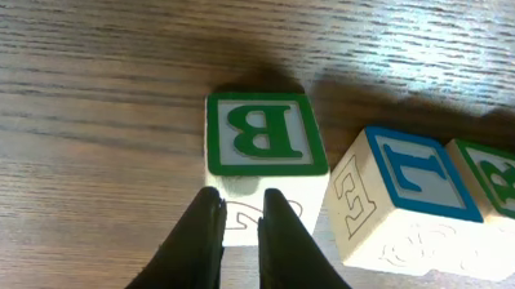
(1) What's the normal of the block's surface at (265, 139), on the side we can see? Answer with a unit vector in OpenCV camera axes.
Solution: (0.08, -0.65, -0.76)
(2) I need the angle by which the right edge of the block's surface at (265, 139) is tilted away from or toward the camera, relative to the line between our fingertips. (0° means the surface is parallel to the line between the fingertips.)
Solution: Away from the camera by 3 deg
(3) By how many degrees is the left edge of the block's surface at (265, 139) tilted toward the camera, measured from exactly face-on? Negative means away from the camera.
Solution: 7
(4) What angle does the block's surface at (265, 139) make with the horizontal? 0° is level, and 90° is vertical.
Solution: 88 deg
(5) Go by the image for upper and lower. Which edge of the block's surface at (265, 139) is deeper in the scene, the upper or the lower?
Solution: The upper edge
